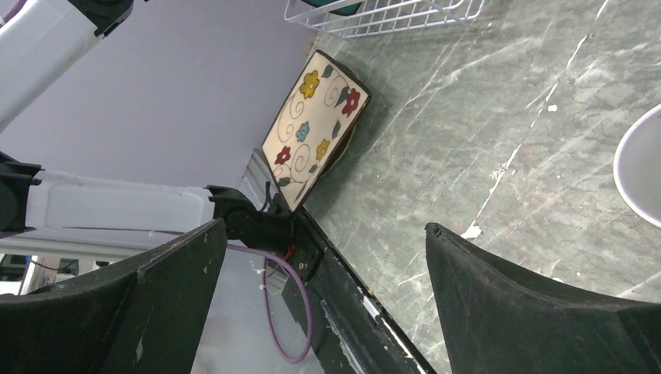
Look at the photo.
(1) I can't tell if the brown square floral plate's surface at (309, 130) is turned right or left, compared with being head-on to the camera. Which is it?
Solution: left
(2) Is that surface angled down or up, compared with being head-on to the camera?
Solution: up
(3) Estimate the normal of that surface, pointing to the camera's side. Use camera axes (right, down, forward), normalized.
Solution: (-0.76, -0.26, -0.60)
